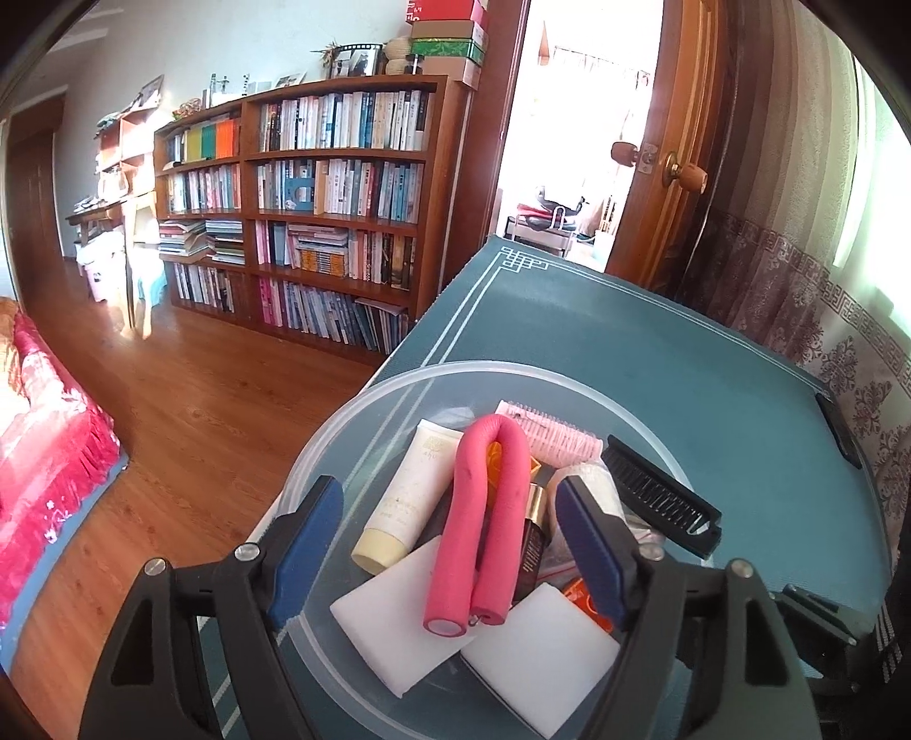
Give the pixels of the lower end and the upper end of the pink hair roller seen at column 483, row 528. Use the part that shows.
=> column 463, row 639 and column 499, row 414
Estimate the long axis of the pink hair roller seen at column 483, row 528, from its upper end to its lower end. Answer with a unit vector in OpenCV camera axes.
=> (-0.17, 0.50, -0.85)
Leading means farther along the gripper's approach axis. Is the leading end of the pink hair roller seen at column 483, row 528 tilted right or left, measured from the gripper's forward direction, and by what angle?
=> right by 12°
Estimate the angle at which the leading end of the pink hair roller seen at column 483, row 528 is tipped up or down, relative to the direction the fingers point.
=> up by 19°
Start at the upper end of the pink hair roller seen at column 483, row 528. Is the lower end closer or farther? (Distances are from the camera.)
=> closer
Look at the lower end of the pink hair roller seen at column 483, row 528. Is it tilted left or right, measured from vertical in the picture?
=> left
